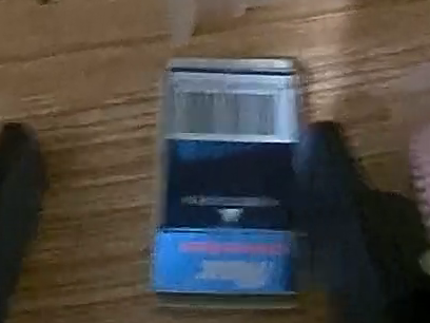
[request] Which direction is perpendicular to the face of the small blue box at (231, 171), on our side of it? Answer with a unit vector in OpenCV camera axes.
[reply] [0.04, -0.34, -0.94]
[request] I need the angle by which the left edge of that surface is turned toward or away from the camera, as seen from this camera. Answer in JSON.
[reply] {"direction": "toward", "degrees": 4}
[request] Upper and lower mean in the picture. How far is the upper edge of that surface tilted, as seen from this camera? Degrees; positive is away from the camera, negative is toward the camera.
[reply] 19
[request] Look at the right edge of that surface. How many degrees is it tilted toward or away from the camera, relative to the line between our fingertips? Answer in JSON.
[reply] {"direction": "toward", "degrees": 2}
